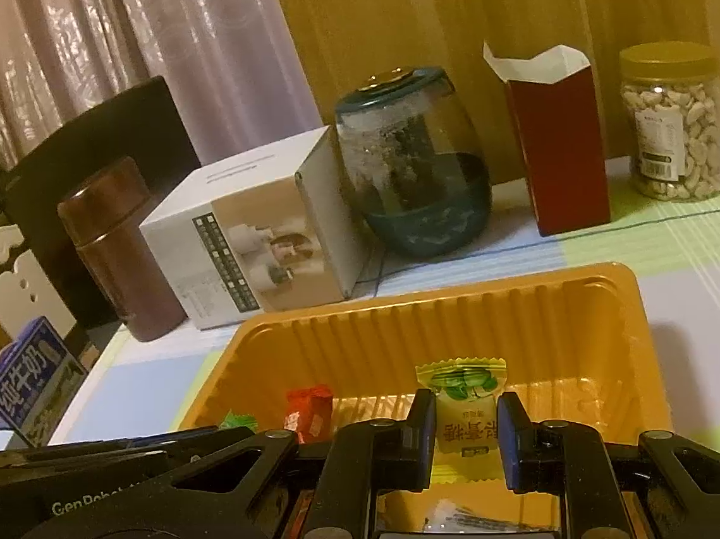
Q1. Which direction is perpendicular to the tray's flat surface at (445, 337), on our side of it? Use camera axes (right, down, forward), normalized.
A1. x=-0.37, y=0.37, z=-0.85

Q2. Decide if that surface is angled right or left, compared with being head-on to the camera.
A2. left

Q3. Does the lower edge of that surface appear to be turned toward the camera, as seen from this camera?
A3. nope

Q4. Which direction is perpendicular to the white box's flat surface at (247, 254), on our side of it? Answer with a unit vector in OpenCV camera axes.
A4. x=-0.16, y=0.53, z=-0.83

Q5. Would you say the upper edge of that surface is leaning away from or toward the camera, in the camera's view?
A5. toward

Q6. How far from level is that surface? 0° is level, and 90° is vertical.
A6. 88 degrees

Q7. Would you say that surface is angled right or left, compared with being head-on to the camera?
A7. left

